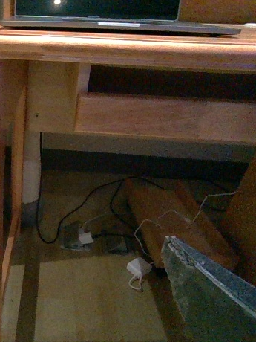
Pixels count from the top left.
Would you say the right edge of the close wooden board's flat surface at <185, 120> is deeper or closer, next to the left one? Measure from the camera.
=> deeper
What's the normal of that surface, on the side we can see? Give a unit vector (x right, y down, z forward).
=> (0.20, 0.22, -0.95)
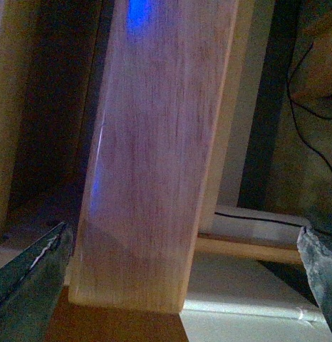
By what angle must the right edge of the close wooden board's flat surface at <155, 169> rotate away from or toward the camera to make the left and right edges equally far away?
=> turn it toward the camera by 1°
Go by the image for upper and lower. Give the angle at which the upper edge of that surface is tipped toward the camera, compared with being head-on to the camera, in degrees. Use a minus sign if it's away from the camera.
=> 3
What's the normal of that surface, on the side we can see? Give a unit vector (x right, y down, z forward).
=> (0.06, 0.06, -1.00)
